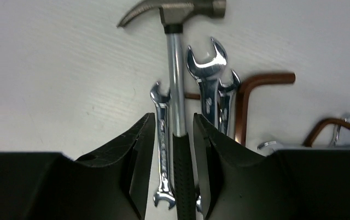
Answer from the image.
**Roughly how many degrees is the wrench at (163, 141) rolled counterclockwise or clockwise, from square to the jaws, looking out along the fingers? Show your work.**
Ends: upper (159, 82); lower (166, 209)
Axis, lower to upper (right, down, forward): [-0.03, -0.93, -0.38]
Fingers: [0.00, -0.82, 0.58]
Result: 2 deg counterclockwise

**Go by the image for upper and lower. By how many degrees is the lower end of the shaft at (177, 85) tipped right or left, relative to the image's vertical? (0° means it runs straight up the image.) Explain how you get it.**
Ends: lower (179, 136); upper (174, 33)
Result: 3 deg right

